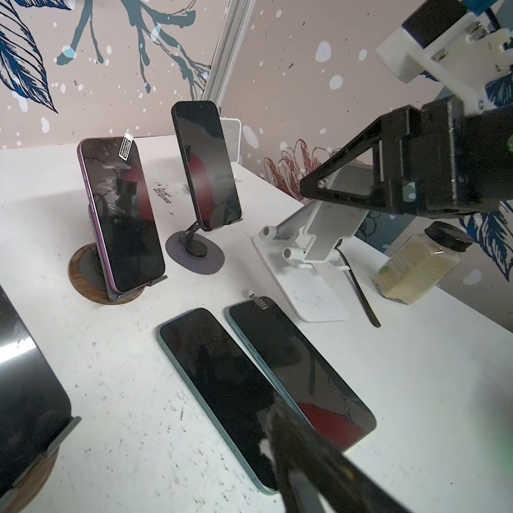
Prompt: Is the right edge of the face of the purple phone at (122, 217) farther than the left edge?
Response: Yes.

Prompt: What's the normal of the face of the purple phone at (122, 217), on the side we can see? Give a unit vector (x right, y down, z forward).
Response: x=0.85, y=-0.09, z=-0.53

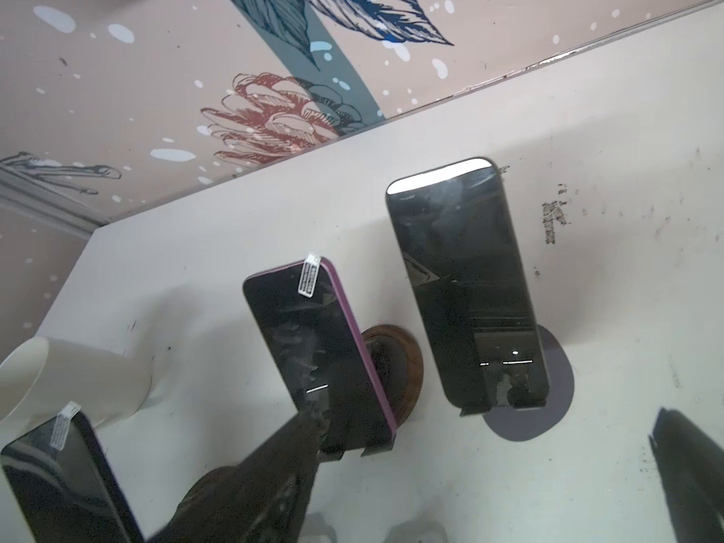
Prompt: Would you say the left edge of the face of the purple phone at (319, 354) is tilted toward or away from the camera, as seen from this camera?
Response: Away.

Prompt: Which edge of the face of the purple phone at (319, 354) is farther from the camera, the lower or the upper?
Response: Lower.

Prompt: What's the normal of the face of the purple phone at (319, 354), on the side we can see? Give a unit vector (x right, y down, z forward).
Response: x=-0.44, y=0.35, z=-0.83

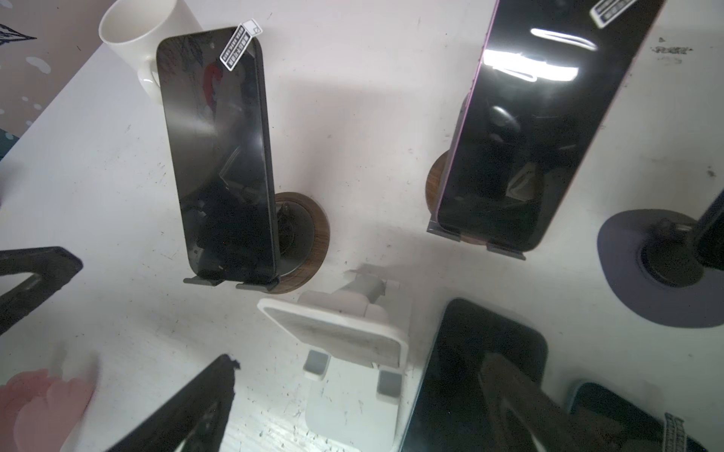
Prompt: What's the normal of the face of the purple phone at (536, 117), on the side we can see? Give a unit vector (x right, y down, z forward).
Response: x=-0.34, y=0.41, z=-0.84

